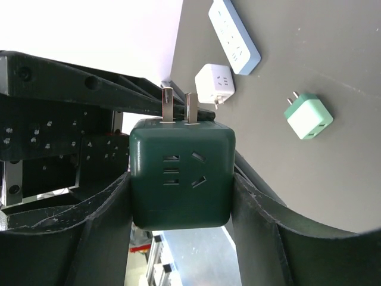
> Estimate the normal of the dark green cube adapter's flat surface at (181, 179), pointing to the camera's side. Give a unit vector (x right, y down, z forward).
x=0.11, y=0.15, z=-0.98
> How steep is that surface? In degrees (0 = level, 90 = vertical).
70 degrees.
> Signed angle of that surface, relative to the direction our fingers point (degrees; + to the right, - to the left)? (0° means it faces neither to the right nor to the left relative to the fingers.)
7
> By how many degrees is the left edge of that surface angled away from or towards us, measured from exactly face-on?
Towards by 4 degrees.
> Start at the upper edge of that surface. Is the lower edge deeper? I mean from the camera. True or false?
True.
